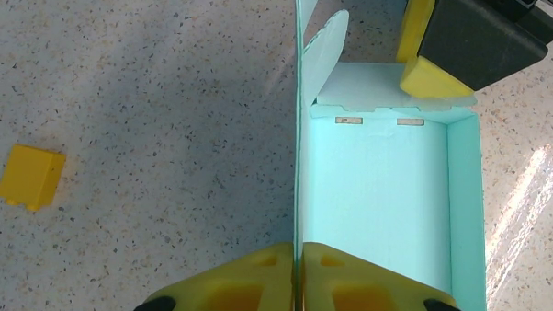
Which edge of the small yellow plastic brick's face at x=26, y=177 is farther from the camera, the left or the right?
left
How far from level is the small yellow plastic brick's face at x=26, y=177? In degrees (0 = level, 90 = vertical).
1 deg
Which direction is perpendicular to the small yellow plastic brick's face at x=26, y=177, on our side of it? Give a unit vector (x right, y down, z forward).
(-0.08, -0.06, -1.00)
